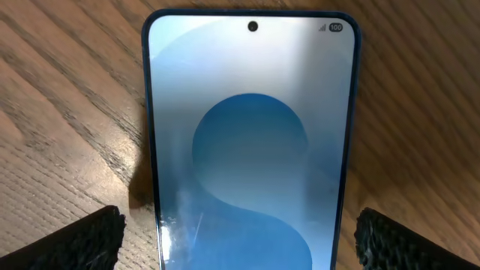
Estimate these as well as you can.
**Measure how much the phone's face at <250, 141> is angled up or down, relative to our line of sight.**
15 degrees down

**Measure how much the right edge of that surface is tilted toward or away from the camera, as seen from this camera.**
4 degrees away from the camera

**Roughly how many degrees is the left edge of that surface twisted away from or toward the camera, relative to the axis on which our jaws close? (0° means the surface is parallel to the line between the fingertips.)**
2 degrees toward the camera

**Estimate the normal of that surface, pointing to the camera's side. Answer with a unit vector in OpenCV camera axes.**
x=0.02, y=0.23, z=-0.97

